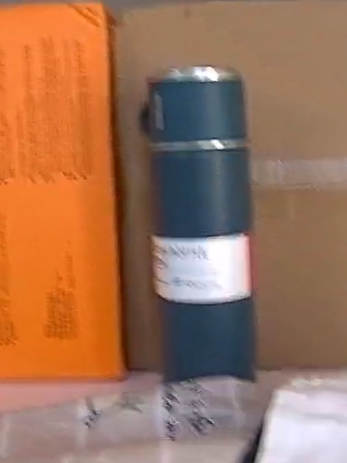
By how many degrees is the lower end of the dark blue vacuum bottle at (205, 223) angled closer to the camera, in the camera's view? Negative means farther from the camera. -7
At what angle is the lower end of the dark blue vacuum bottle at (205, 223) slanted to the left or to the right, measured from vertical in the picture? Right by 2°
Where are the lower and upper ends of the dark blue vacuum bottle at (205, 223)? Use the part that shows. (209, 381) and (197, 66)
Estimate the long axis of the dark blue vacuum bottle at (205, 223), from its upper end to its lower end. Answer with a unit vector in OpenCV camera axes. x=0.04, y=0.99, z=0.13
